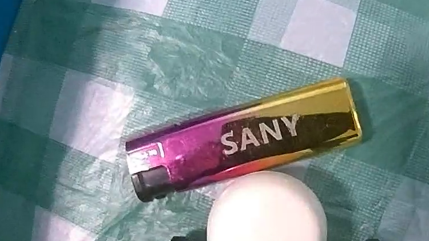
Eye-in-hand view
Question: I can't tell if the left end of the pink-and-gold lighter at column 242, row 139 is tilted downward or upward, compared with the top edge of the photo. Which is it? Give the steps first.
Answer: Ends: left column 129, row 173; right column 355, row 107
Result: downward

